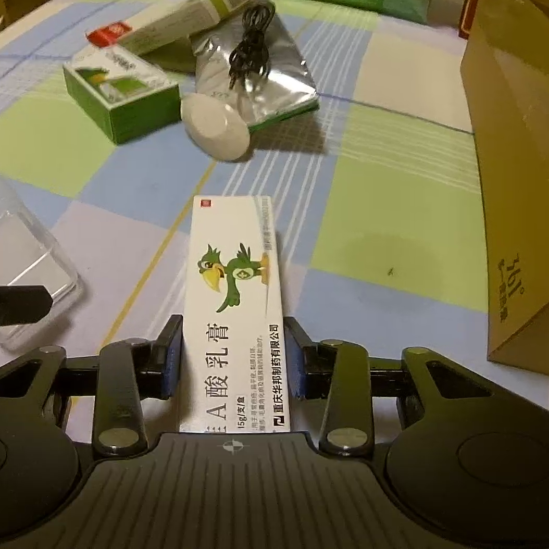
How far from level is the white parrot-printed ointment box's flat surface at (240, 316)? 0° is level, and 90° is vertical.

2°

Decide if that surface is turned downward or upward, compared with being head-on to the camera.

upward

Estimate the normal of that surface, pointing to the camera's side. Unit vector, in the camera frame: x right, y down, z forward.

[0.06, -0.55, -0.83]

